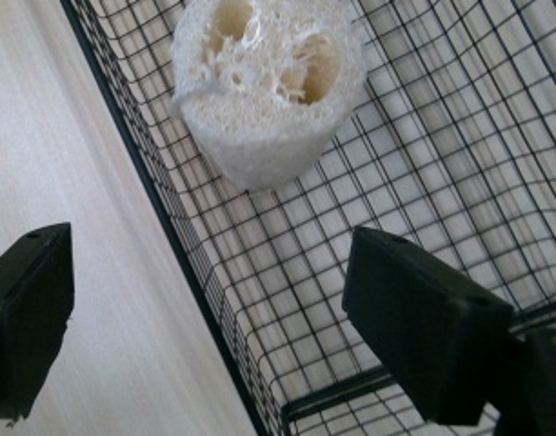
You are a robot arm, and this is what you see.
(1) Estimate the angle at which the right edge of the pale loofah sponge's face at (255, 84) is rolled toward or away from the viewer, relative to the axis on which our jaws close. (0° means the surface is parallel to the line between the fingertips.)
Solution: toward by 1 degree
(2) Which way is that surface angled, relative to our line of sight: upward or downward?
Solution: up
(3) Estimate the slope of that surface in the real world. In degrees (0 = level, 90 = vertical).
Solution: 13 degrees
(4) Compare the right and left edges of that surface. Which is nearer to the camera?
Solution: left
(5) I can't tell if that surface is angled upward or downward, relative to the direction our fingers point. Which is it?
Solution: up
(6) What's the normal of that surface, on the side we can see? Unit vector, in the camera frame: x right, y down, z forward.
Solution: (0.26, -0.17, -0.95)
